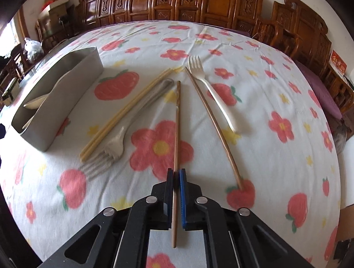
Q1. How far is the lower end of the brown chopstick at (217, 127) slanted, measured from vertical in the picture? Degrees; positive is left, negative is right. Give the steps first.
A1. Ends: lower (242, 190); upper (185, 67)
Result: -25

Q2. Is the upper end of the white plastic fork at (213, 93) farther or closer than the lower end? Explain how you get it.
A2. Ends: upper (186, 57); lower (238, 131)
Axis, lower to upper (right, down, forward): x=-0.29, y=-0.81, z=0.51
Result: Farther.

